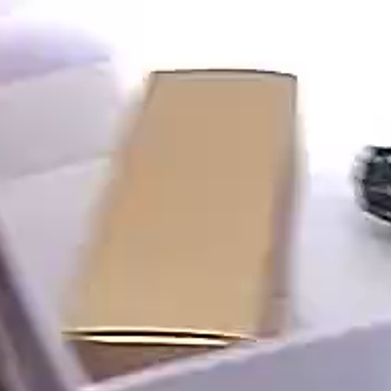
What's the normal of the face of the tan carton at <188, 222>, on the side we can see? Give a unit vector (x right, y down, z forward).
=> x=-0.02, y=-0.76, z=-0.65
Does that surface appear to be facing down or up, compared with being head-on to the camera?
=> up
